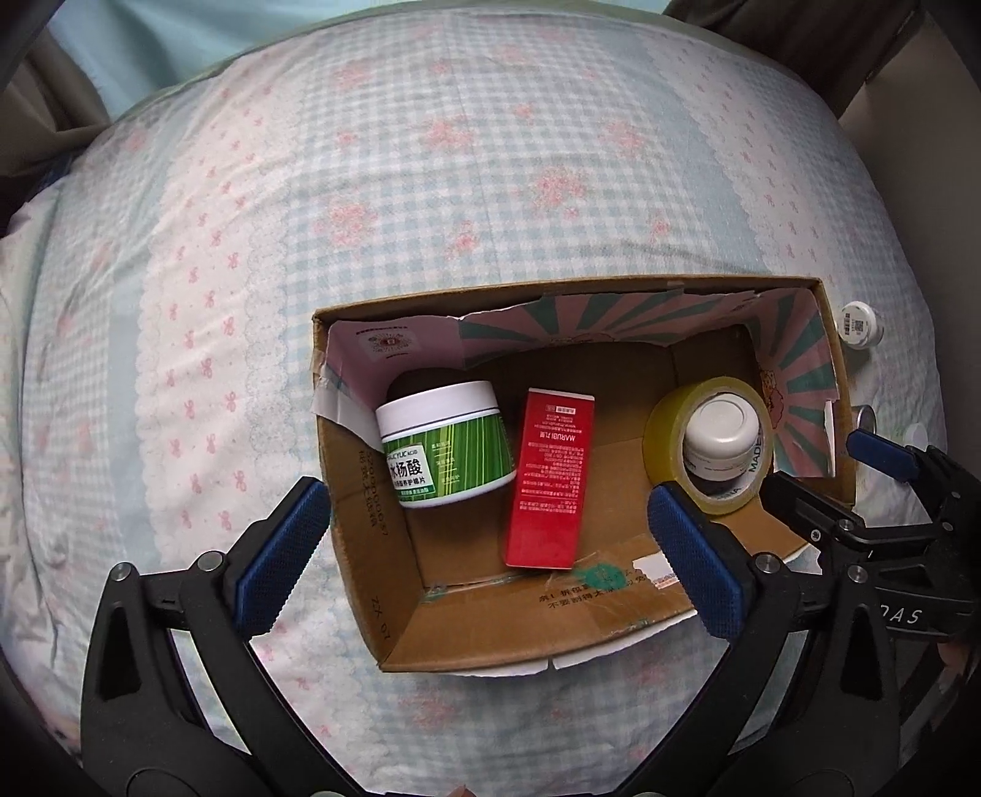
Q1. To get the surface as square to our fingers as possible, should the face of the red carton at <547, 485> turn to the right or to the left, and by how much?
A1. Turn it 4 degrees left.

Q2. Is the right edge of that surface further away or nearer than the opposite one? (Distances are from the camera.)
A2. Further away.

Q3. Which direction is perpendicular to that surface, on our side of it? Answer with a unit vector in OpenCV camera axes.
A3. (0.08, -0.13, -0.99)

